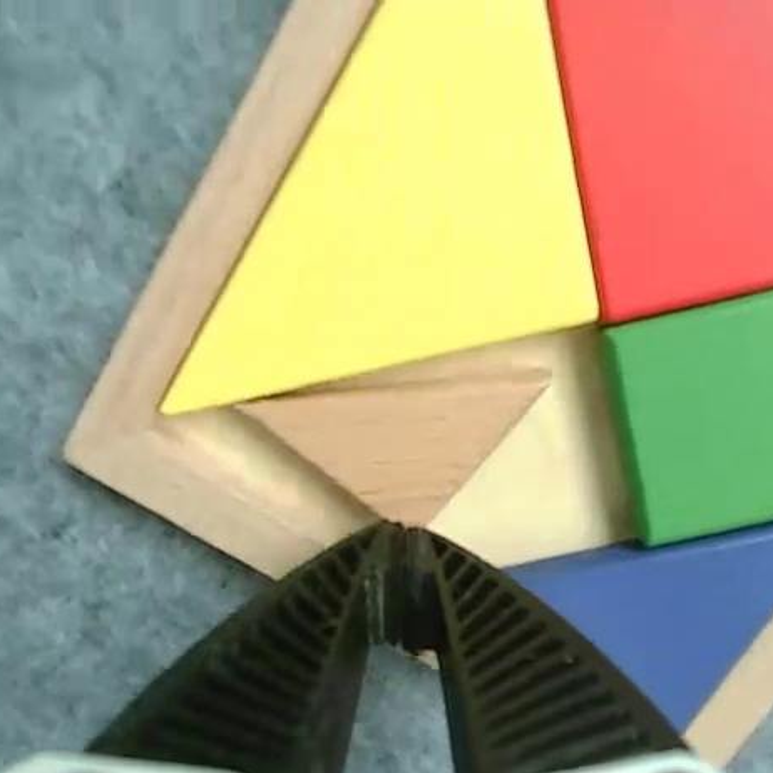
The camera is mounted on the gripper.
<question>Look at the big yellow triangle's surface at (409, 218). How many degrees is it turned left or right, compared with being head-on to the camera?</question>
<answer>Left by 4°</answer>
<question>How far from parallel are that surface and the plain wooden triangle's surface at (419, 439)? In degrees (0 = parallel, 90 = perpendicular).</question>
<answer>5°</answer>
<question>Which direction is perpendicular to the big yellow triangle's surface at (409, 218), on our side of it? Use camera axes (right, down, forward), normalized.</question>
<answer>x=-0.10, y=0.22, z=-0.97</answer>
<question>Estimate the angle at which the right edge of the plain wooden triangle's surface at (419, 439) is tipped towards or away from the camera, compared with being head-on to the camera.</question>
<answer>Towards by 1°</answer>
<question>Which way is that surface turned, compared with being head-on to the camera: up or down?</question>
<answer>Down</answer>
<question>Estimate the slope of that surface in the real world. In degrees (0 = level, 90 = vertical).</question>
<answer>4°</answer>
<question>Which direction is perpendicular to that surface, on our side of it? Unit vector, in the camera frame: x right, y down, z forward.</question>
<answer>x=-0.05, y=0.15, z=-0.99</answer>
